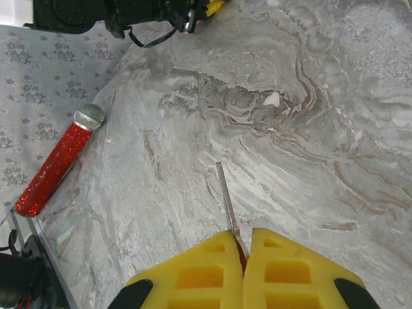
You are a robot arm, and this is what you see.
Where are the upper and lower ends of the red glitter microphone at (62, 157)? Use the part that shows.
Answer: (97, 106) and (22, 215)
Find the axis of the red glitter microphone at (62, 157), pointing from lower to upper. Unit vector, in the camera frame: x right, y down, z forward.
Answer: [0.53, -0.85, -0.01]
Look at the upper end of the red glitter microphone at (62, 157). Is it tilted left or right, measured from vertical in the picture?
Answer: right
